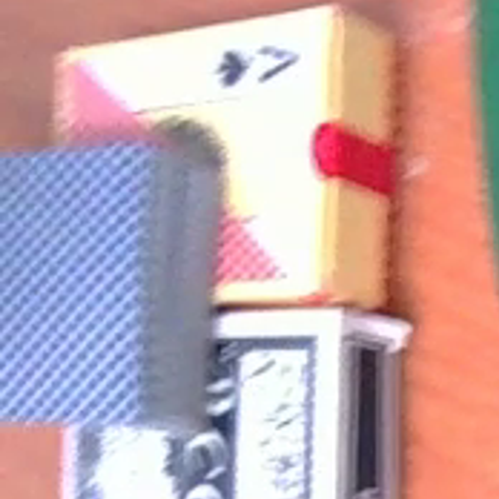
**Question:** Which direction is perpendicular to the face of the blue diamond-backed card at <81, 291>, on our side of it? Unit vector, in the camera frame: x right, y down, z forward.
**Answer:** x=-0.76, y=-0.19, z=-0.62

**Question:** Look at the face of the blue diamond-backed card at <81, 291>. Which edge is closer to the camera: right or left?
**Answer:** right

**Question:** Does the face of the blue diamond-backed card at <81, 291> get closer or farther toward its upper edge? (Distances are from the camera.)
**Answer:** farther

